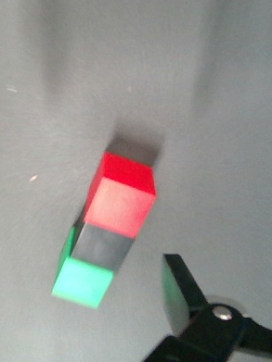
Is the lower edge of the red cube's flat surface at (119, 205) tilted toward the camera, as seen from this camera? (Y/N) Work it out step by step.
Normal (right, down, forward): x=0.02, y=0.53, z=-0.85
Result: N
